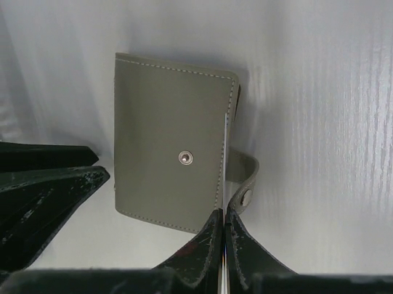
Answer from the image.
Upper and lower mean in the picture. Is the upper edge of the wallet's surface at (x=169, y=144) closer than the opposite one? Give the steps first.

Normal (right, down, forward): x=-0.35, y=0.27, z=-0.90
Result: yes

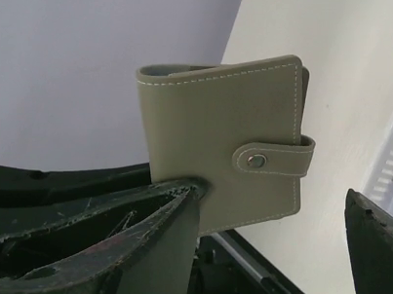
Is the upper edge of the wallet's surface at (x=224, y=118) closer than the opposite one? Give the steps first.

Normal (right, down, forward): x=0.08, y=0.58, z=-0.81
Result: yes

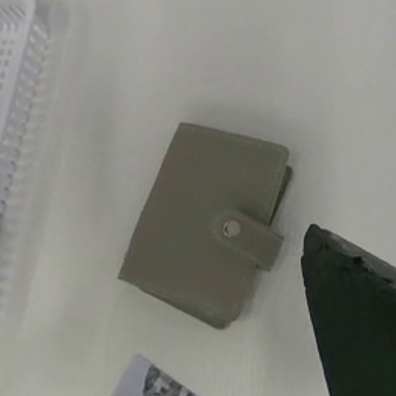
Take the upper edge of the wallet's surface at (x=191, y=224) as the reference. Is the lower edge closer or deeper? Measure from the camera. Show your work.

Normal (right, down, forward): x=-0.28, y=-0.22, z=-0.93
Result: closer

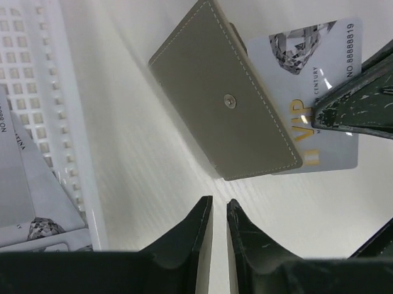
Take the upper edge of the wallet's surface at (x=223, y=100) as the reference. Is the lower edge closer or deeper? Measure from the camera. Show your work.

Normal (right, down, forward): x=-0.65, y=0.56, z=-0.51
Result: deeper

